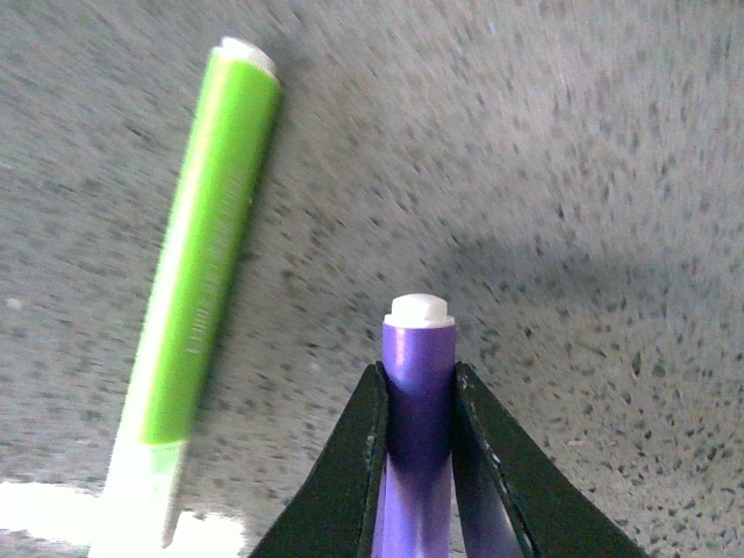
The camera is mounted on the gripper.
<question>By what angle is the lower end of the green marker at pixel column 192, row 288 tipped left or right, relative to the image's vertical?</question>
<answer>14° left</answer>
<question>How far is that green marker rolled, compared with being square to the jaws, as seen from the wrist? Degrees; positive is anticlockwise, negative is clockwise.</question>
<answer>-15</answer>
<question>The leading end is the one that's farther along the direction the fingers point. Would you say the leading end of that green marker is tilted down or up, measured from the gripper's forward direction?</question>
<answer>up</answer>
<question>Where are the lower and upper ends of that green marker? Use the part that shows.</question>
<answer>column 126, row 555 and column 254, row 46</answer>
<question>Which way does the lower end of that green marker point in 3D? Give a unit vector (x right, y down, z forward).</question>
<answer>[-0.24, 0.97, -0.02]</answer>
